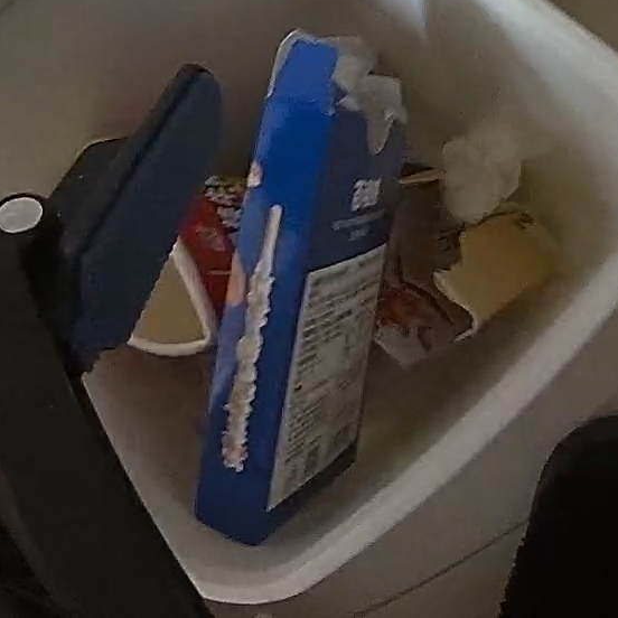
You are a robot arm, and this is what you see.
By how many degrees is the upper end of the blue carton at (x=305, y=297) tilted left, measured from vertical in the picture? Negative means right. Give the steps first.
Ends: upper (x=354, y=40); lower (x=266, y=547)
Result: -10
